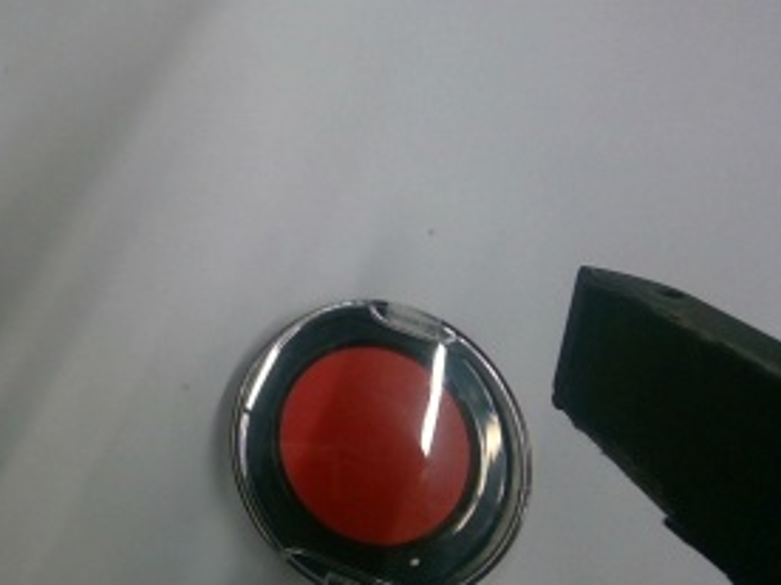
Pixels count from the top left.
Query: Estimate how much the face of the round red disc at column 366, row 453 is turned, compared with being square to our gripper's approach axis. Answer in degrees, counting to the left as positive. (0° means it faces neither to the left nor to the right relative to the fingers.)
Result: 2
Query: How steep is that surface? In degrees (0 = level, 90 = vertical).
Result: 1°
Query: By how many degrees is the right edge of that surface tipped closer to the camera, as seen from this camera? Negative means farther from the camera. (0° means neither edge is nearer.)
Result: -13
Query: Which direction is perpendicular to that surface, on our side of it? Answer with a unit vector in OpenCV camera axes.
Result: [0.25, -0.34, -0.91]
